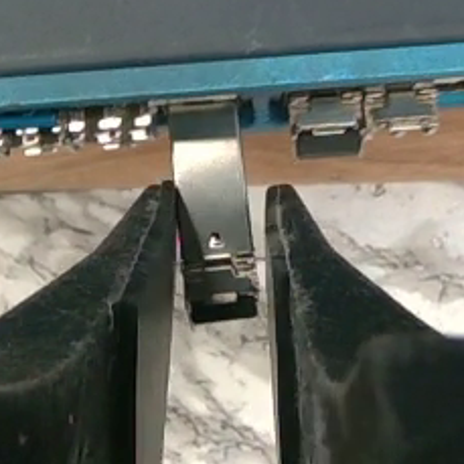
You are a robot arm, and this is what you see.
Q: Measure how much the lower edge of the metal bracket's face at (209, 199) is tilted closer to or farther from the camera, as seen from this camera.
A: 1 deg farther from the camera
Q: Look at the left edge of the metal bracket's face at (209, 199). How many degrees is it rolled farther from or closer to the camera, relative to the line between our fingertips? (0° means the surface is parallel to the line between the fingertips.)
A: 2 deg farther from the camera
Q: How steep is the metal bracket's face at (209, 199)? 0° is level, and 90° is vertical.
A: 6 deg
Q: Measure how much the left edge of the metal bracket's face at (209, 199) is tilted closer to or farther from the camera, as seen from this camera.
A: 6 deg farther from the camera
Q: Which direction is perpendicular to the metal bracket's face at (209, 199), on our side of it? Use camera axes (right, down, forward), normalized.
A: x=-0.08, y=0.05, z=-1.00
